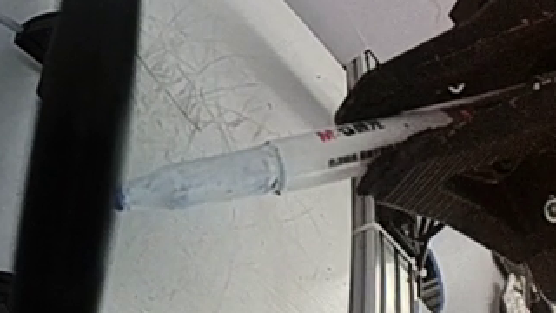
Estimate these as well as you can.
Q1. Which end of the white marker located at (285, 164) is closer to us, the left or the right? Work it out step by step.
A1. Ends: right (452, 117); left (117, 203)
Axis, left to right (right, down, forward): x=0.89, y=-0.21, z=0.40
Result: left

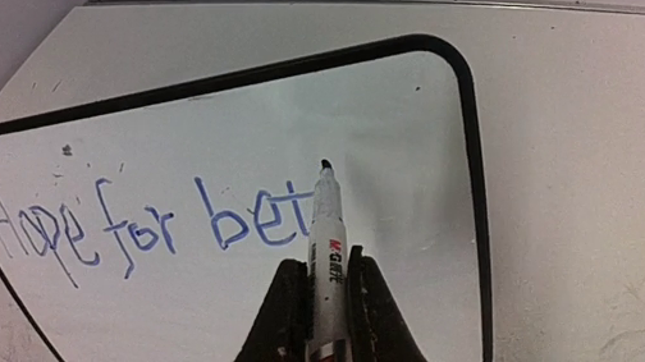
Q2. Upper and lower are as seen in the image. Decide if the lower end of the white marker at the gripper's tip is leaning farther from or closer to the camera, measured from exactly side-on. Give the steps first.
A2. Ends: lower (330, 361); upper (327, 160)
Axis, upper to lower (right, down, forward): x=-0.01, y=0.40, z=-0.92
Result: closer

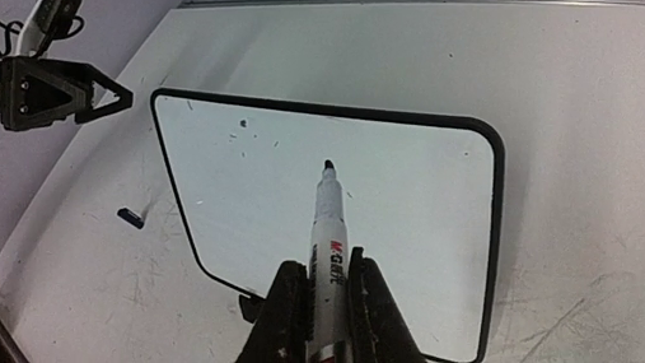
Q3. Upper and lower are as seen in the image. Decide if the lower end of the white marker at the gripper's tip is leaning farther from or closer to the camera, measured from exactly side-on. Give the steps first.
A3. Ends: lower (328, 362); upper (330, 161)
Axis, upper to lower (right, down, forward): x=-0.02, y=0.50, z=-0.86
Result: closer

